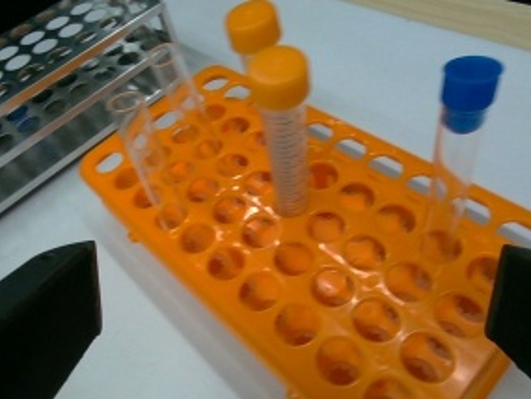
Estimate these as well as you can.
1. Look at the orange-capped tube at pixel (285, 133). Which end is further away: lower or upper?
Lower.
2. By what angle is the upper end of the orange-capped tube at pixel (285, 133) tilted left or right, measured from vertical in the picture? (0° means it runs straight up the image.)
6° left.
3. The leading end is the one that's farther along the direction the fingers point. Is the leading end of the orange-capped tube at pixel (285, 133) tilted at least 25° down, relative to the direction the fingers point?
Yes.
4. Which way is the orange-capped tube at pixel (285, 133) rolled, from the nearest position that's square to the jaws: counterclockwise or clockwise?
Counterclockwise.
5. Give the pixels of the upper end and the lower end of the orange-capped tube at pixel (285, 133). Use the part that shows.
(275, 45) and (294, 215)
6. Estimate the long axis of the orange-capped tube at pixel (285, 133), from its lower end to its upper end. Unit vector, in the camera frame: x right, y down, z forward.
x=-0.12, y=-0.54, z=-0.83
